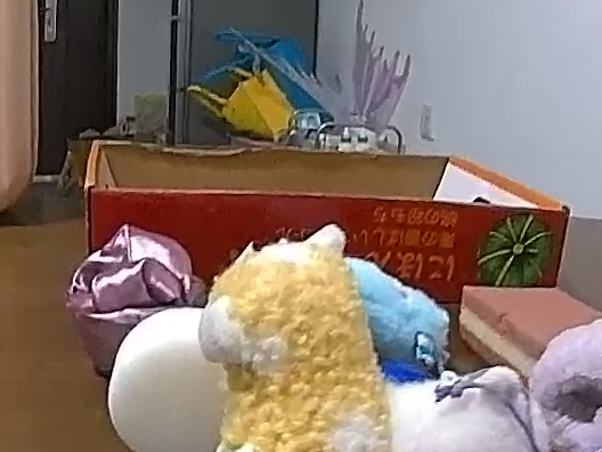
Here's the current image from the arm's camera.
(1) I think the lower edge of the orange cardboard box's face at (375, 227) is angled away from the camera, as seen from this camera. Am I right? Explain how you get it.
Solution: Normal (right, down, forward): x=0.21, y=0.25, z=-0.94
Result: yes
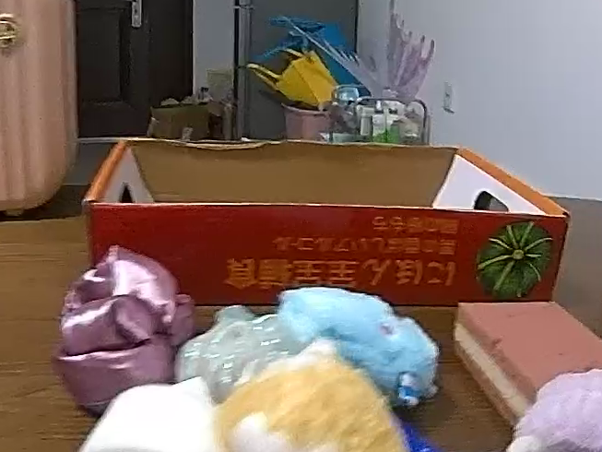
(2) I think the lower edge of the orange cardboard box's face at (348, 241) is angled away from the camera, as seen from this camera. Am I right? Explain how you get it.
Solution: Normal (right, down, forward): x=0.14, y=0.35, z=-0.93
Result: yes
